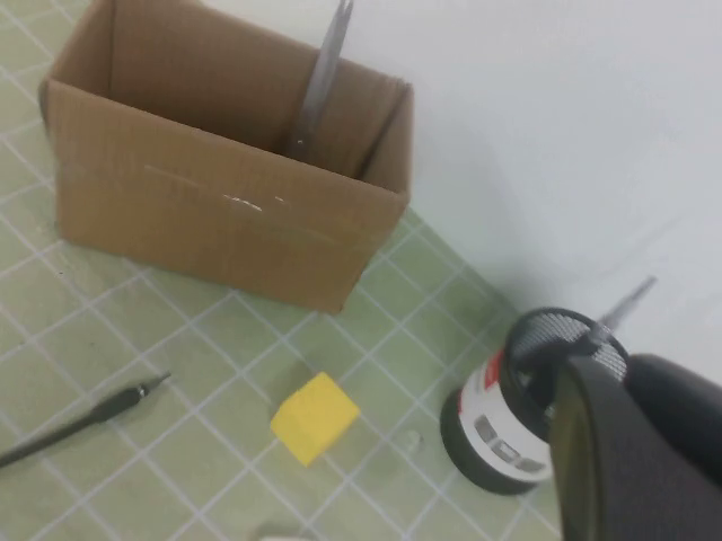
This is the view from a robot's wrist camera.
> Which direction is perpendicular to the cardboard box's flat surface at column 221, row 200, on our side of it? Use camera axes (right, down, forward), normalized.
x=-0.13, y=0.80, z=-0.59
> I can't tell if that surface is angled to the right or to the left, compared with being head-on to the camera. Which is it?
to the left
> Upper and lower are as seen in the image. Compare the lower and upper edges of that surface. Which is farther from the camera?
the lower edge
